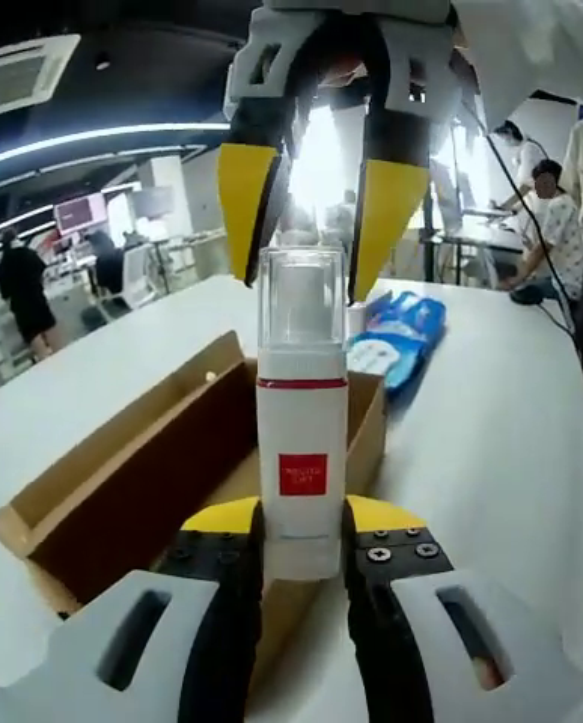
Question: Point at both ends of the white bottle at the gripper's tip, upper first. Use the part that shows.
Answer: <303, 247> and <302, 579>

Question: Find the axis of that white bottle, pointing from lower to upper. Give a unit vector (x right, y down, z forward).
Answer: (0.00, -1.00, -0.09)

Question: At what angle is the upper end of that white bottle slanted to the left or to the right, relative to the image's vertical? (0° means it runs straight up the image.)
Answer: 0°

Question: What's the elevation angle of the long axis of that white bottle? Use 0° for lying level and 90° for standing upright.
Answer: 65°

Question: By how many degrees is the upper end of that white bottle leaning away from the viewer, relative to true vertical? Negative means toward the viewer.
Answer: 23

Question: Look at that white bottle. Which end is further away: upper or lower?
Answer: the lower end

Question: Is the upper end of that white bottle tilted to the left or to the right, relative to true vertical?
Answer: to the right

